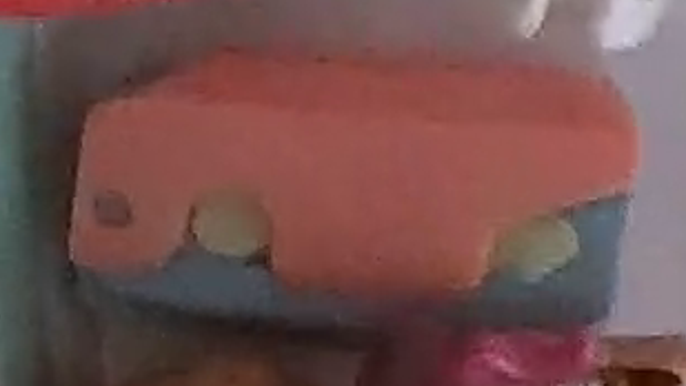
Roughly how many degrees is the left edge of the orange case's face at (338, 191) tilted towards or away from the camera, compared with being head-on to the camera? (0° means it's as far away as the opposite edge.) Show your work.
Normal (right, down, forward): (-0.10, 0.30, -0.95)
Result: Away from the camera by 6°
